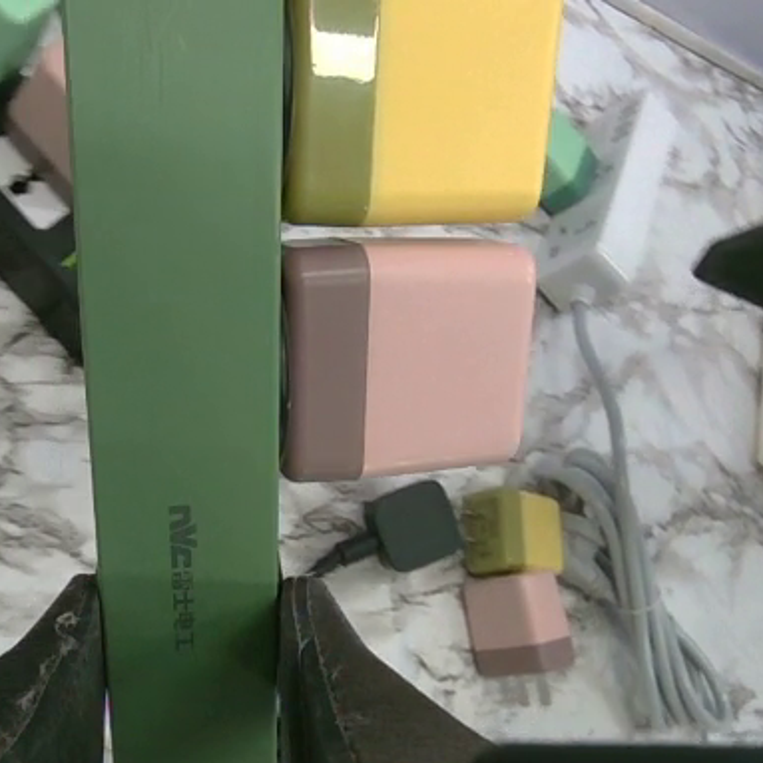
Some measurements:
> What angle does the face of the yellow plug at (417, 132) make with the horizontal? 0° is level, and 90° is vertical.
36 deg
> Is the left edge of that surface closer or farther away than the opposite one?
closer
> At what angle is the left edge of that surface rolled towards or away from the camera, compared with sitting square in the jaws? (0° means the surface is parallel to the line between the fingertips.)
towards by 14 deg
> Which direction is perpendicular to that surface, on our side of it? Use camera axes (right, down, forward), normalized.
[0.39, 0.24, -0.89]
